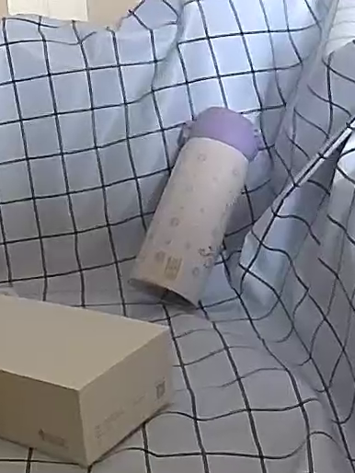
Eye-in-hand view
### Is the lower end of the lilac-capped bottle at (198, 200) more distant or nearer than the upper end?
Nearer.

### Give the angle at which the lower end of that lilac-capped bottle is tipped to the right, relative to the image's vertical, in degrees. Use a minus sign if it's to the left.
-21

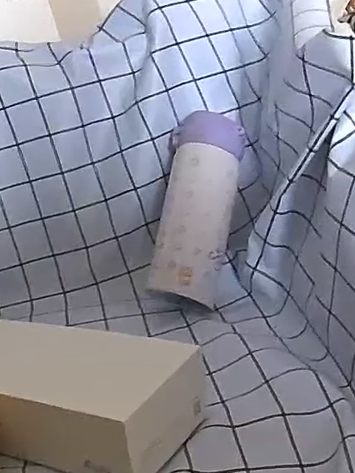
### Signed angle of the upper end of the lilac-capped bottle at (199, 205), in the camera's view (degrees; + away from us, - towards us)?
22

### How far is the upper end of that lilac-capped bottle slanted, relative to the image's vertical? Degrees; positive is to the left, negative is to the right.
-10

